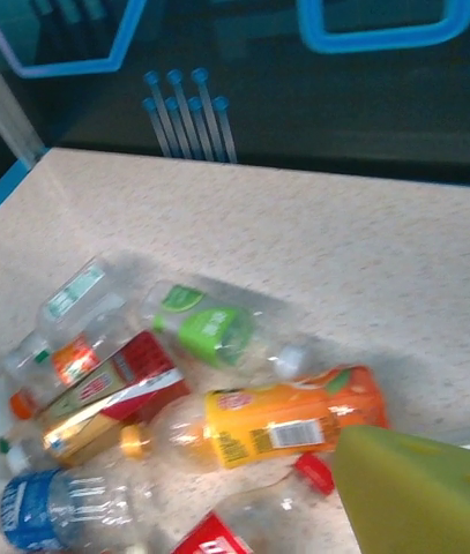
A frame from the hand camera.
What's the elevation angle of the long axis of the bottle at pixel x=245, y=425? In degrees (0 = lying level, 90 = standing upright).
5°
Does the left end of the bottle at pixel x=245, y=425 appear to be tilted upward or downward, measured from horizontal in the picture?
down
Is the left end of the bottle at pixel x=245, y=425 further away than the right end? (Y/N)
Y
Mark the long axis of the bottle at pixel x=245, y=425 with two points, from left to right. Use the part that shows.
x=122, y=450 and x=382, y=397
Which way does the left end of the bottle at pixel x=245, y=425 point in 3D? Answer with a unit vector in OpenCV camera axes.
[-0.94, 0.32, 0.10]
